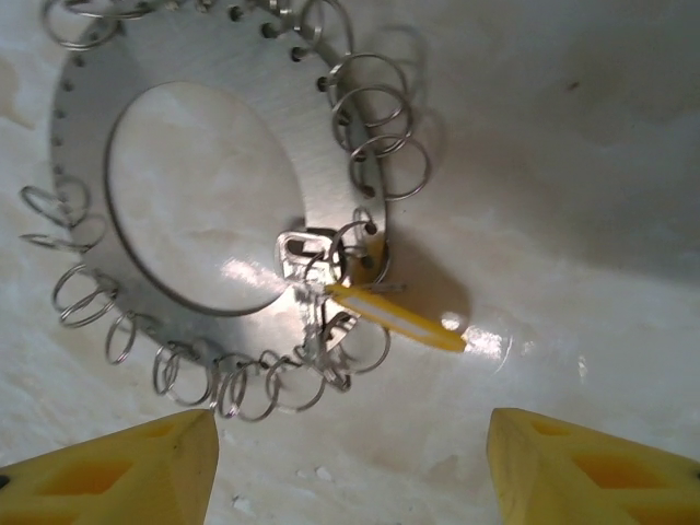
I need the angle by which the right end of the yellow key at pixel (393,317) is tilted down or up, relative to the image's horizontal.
Down by 25 deg.
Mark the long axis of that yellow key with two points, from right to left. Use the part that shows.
(463,349) and (327,285)
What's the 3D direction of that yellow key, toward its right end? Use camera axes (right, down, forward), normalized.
x=0.91, y=0.42, z=-0.05
